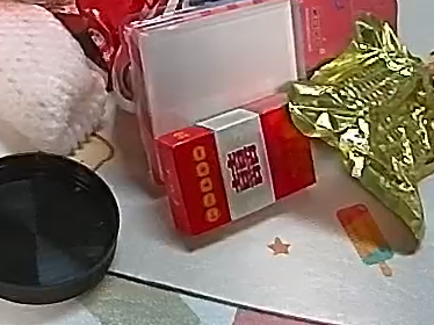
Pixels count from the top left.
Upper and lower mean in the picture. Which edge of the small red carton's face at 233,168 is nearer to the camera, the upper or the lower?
upper
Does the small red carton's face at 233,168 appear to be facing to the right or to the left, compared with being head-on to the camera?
right
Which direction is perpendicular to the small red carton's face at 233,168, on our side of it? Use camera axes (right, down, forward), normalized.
x=0.48, y=0.21, z=-0.85
